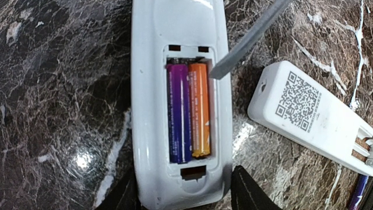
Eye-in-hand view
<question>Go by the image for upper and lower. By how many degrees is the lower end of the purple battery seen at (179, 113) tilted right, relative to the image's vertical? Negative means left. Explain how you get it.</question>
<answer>Ends: lower (181, 163); upper (177, 64)
Result: 3</answer>
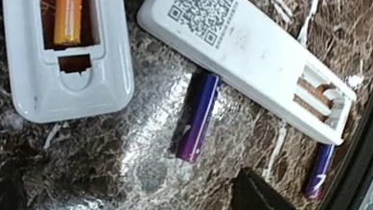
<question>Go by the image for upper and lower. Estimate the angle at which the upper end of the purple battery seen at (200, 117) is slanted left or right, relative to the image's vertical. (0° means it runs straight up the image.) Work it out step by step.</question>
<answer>Ends: upper (212, 74); lower (186, 160)
Result: 17° right.</answer>
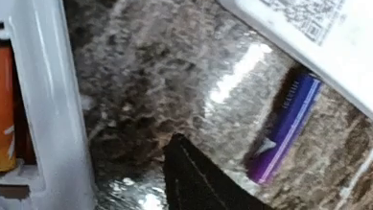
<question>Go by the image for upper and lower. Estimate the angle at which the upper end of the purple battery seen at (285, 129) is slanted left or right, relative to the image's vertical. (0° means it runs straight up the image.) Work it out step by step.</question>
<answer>Ends: upper (312, 74); lower (253, 180)
Result: 29° right.</answer>
